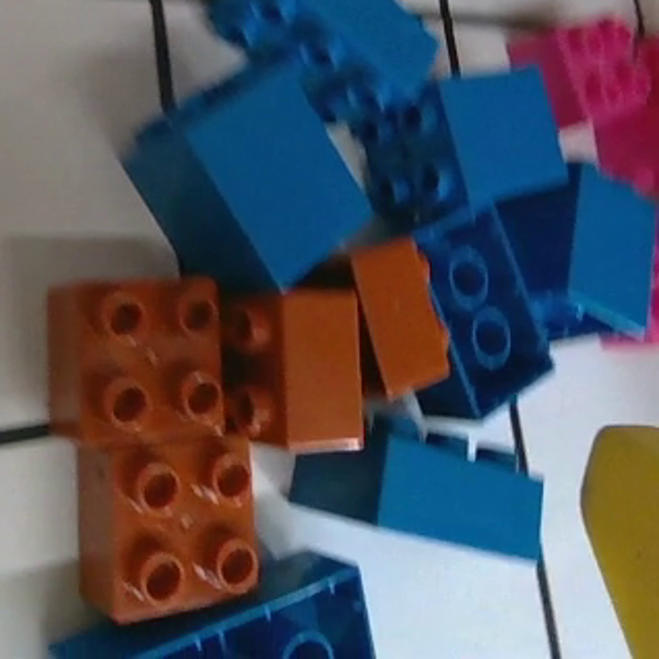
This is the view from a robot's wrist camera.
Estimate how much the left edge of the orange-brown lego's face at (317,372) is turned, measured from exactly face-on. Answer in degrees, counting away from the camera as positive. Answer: -36
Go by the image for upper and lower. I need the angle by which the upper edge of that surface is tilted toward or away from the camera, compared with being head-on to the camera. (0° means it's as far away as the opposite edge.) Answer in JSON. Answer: {"direction": "away", "degrees": 1}
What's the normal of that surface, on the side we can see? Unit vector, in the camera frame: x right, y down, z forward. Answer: [0.60, -0.06, -0.80]
